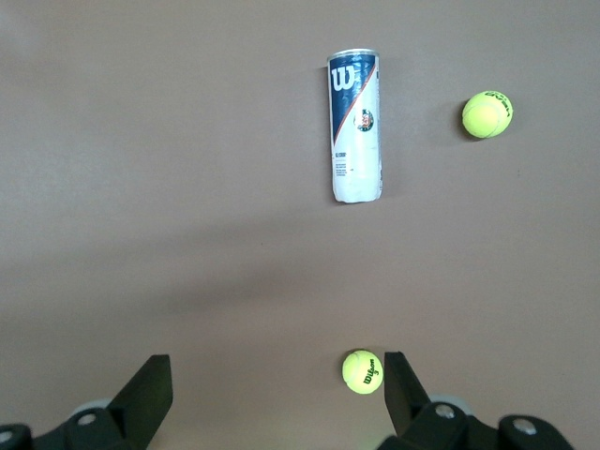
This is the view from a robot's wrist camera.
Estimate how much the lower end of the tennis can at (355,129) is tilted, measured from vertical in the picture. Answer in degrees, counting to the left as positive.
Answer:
-4
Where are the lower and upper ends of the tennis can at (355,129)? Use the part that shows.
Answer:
(360,203) and (349,49)
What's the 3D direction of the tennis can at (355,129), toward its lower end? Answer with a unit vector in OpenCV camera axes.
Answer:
[0.09, 0.98, 0.18]
